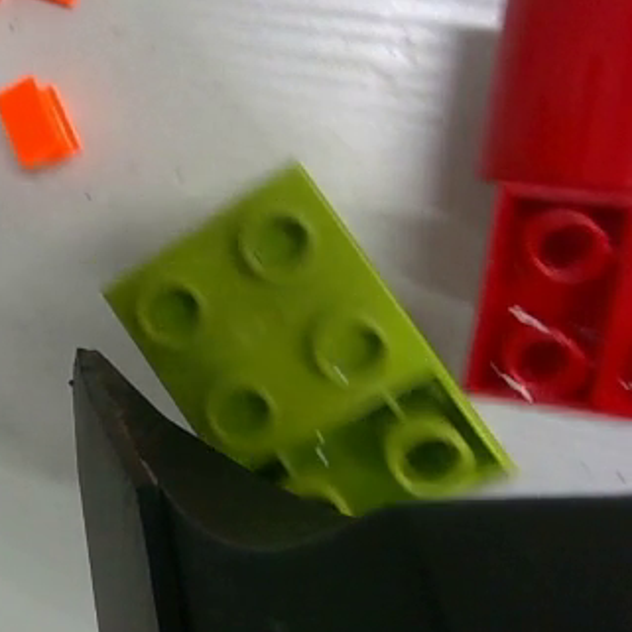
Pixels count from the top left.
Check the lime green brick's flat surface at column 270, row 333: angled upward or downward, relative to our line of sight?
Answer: Down
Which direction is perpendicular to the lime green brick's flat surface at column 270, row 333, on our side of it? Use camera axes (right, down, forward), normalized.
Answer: [0.04, 0.12, -0.99]
